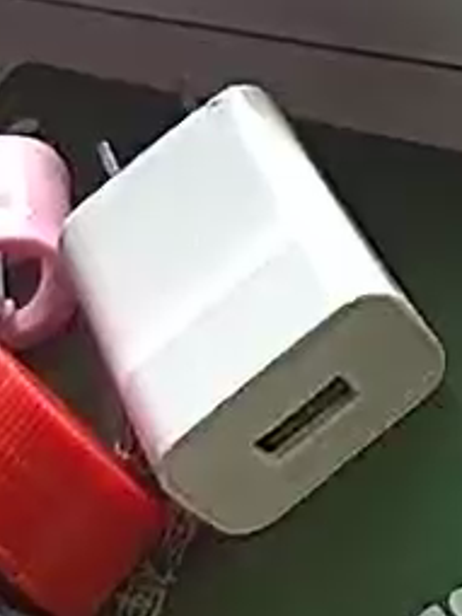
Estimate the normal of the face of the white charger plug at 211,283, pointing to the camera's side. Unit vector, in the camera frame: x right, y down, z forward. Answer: [-0.49, -0.49, -0.72]
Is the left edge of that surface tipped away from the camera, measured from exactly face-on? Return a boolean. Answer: True
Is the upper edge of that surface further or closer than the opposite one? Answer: Further
